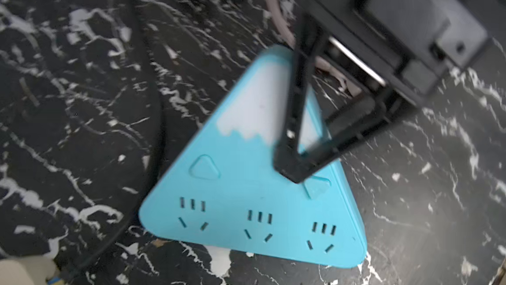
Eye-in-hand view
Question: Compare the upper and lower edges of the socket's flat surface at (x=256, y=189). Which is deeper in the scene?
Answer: Lower.

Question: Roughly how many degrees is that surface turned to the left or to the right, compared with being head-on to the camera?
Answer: Left by 12 deg.

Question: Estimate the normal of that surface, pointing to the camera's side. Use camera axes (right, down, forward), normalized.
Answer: [-0.19, 0.32, -0.93]

